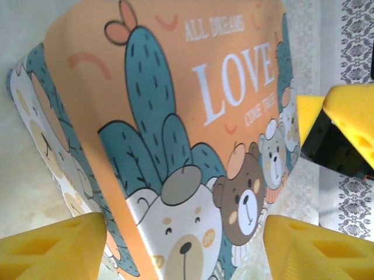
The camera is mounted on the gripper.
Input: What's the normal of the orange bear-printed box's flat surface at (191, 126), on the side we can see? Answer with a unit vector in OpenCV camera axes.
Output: (0.76, 0.01, -0.65)
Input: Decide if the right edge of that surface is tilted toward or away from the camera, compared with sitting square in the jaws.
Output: Away.
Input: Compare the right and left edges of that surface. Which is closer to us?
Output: Left.
